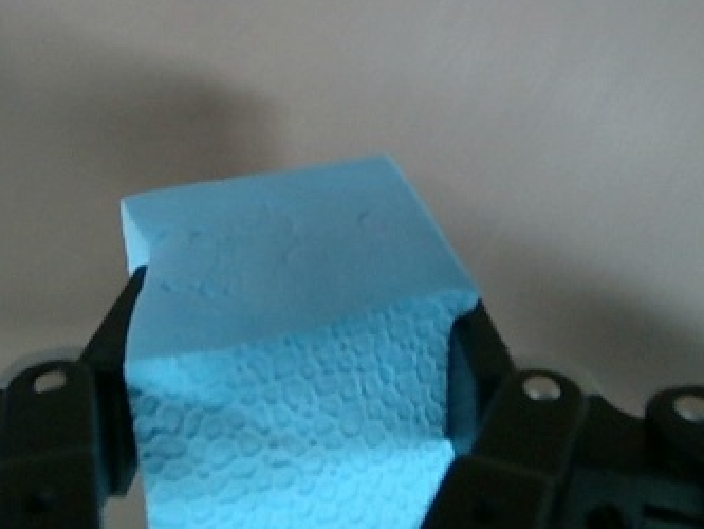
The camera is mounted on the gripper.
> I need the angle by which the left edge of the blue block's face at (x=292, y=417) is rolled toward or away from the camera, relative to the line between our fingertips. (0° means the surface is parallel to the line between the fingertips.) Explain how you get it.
Normal (right, down, forward): [0.32, 0.40, -0.86]
Line between the fingertips: [1.00, -0.02, -0.01]
Result: Toward by 19°
